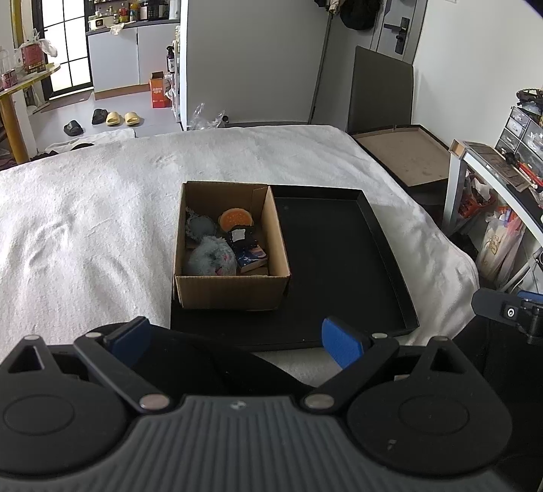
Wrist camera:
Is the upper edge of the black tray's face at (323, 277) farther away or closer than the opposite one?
Farther away
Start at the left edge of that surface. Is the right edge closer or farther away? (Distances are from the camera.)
Farther away
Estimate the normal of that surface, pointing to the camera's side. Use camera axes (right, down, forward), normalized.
[0.16, -0.65, -0.74]
